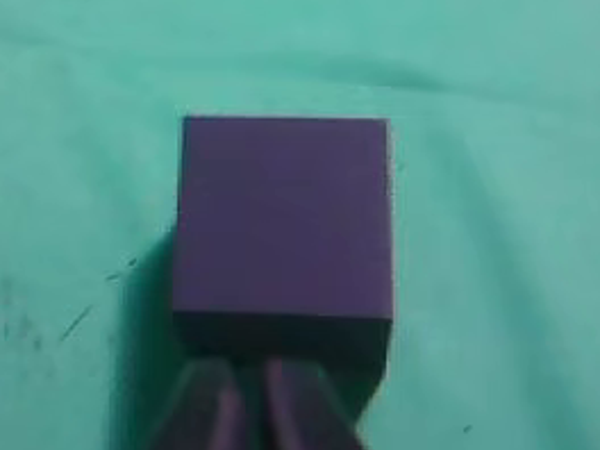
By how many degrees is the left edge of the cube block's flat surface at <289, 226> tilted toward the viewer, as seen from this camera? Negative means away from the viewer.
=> -2
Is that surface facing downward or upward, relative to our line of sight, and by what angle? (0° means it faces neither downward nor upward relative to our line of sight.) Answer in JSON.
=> {"direction": "up", "degrees": 23}
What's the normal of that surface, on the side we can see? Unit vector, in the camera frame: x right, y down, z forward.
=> [-0.03, -0.39, -0.92]
